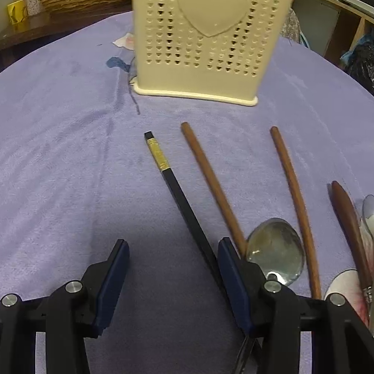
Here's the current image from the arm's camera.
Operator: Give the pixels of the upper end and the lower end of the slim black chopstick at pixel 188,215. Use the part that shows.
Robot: 147,132 and 229,299
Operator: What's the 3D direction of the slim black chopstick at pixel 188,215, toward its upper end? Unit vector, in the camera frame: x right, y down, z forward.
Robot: x=-0.41, y=-0.78, z=0.46
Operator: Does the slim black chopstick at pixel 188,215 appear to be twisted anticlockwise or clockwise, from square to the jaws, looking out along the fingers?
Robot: Anticlockwise
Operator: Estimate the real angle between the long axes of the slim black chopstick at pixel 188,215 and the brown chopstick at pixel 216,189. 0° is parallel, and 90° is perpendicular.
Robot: 5°
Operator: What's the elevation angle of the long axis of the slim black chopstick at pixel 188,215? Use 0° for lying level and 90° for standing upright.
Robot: 1°
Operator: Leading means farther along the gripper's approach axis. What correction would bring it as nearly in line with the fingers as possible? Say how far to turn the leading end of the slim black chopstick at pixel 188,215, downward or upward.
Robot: Turn it 42° down
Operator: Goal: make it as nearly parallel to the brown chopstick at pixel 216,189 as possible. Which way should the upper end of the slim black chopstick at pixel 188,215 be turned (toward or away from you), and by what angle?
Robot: Turn it 2° away from me
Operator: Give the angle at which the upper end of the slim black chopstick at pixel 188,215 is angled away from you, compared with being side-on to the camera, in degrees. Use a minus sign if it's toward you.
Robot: 25
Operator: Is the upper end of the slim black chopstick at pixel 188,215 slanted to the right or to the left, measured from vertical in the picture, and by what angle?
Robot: 26° left
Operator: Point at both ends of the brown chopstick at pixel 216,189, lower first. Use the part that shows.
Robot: 247,256 and 182,122
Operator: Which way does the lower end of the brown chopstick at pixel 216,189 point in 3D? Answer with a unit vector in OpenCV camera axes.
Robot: x=0.33, y=0.80, z=-0.49
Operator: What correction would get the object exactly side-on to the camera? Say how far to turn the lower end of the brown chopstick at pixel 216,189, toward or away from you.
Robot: Turn it 29° away from me
